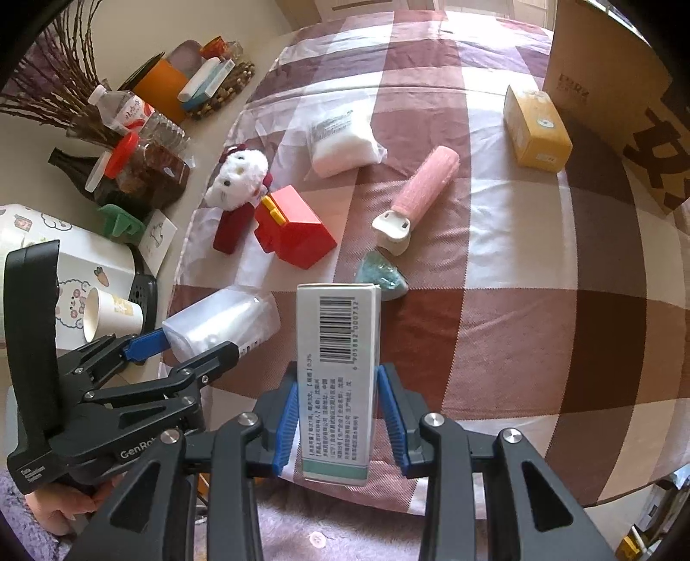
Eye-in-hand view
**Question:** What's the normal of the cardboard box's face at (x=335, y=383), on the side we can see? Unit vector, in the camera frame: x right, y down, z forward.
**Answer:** x=-0.19, y=-0.06, z=-0.98

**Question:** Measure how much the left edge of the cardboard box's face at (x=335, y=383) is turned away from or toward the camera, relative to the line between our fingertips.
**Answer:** 13 degrees away from the camera

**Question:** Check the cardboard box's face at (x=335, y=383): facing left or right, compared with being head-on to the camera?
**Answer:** Left

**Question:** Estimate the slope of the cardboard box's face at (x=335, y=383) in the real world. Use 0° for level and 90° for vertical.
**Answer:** 12 degrees

